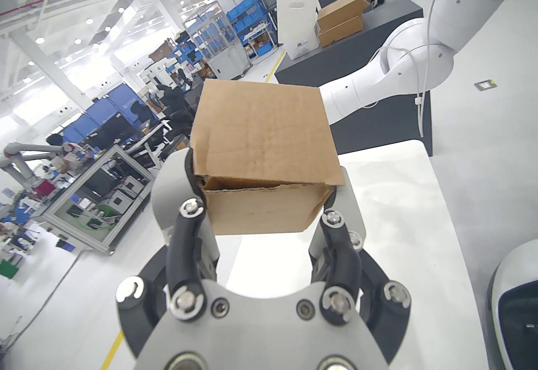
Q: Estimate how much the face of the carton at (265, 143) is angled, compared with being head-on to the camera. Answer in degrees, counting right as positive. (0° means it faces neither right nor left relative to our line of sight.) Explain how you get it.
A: Normal (right, down, forward): [0.10, -0.42, -0.90]
Result: 6
